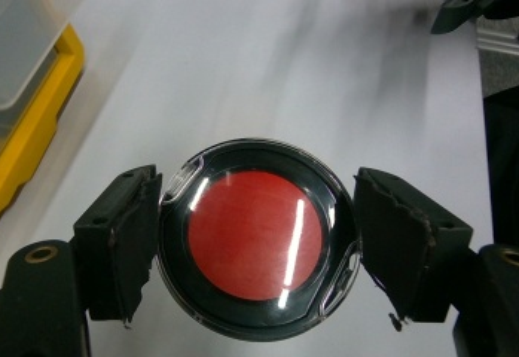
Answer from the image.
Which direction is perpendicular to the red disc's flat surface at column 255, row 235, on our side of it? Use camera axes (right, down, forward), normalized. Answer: [0.13, -0.45, -0.88]
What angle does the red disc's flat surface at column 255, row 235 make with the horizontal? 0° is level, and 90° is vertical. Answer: 5°
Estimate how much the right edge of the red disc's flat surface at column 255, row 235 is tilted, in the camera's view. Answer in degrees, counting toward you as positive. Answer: -7
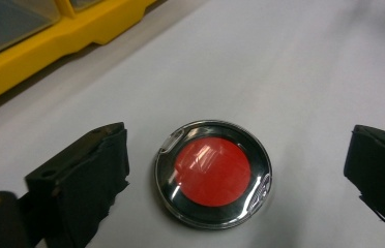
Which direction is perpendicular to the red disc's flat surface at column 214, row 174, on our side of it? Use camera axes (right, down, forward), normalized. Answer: [0.03, -0.58, -0.81]
